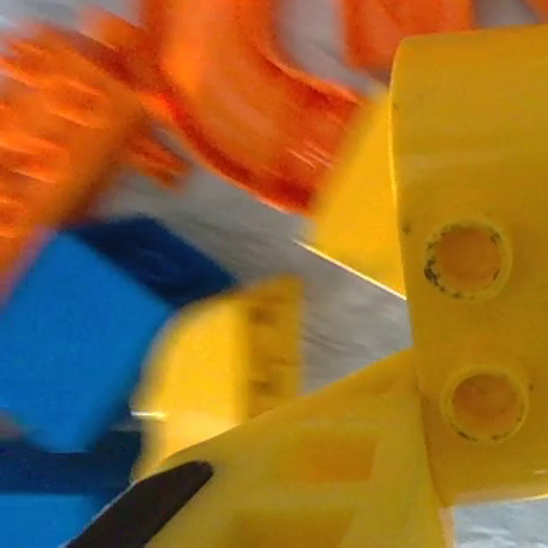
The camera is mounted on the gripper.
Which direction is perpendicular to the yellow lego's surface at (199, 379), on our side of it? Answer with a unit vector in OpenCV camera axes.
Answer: (-0.49, 0.15, -0.86)
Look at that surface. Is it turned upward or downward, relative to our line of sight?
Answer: Down.
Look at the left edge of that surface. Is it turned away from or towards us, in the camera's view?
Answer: Away.
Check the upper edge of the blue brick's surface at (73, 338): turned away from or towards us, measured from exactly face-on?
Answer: Towards.
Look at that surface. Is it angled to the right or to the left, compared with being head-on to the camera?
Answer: Left.
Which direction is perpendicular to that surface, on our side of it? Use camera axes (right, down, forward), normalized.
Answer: (-0.44, 0.13, -0.89)
